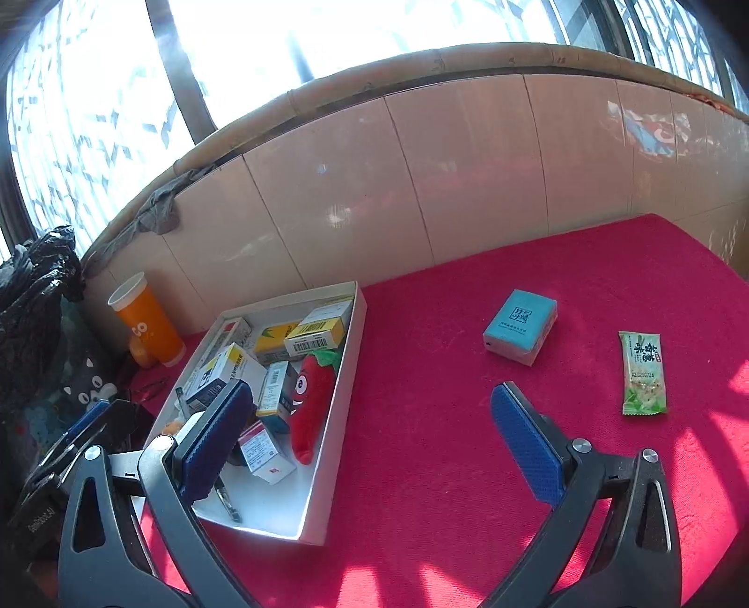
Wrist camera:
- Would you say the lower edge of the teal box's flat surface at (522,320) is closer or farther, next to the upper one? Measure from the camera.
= closer
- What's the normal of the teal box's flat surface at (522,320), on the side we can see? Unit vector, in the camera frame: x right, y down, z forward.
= [-0.32, -0.76, -0.57]
